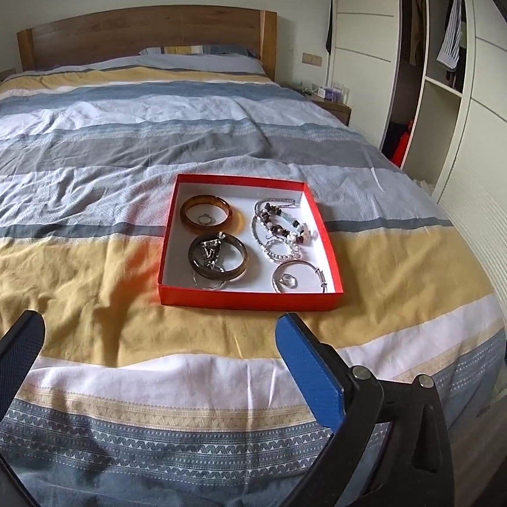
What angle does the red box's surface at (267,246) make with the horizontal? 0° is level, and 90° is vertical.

3 degrees

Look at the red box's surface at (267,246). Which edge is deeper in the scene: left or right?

Right

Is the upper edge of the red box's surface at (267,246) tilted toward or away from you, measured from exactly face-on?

Away

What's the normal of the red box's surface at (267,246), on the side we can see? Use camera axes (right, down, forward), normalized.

(0.20, -0.65, -0.73)

